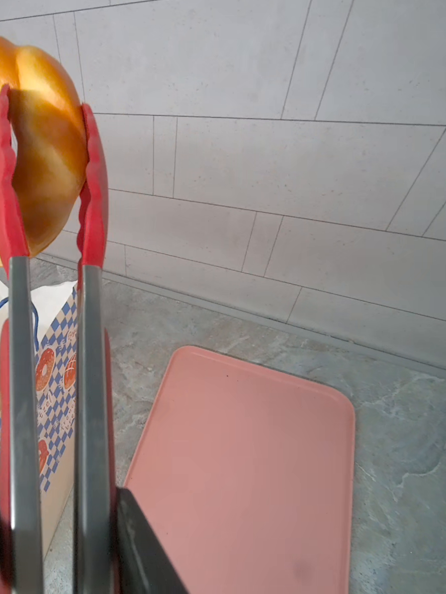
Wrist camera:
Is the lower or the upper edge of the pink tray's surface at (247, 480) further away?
the upper edge
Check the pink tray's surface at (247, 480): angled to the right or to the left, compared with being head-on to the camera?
to the right
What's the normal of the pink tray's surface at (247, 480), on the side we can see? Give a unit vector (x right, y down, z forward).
[0.14, -0.68, -0.72]
